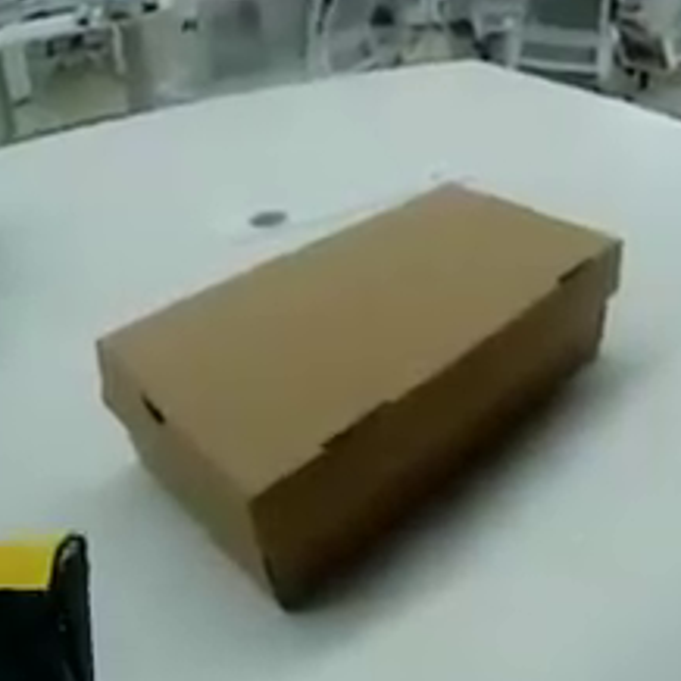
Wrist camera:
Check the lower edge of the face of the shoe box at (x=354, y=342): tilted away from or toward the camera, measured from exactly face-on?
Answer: toward
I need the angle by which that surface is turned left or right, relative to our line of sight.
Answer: left by 6 deg
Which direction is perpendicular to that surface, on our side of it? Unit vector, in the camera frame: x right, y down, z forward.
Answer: (-0.08, -0.81, -0.58)
